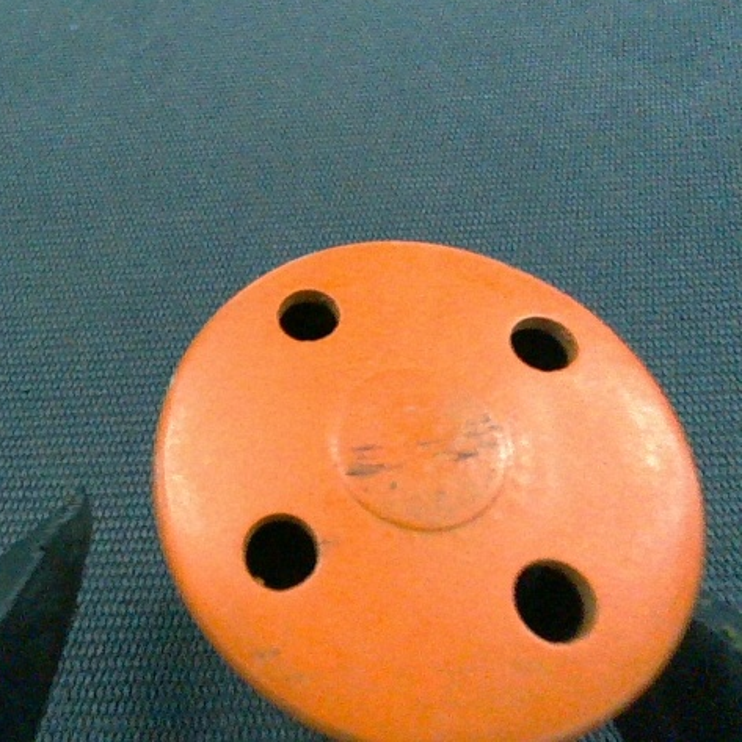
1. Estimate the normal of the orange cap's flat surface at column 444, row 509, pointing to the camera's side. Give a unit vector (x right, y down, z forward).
x=0.16, y=-0.32, z=-0.93
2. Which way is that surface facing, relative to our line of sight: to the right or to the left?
right
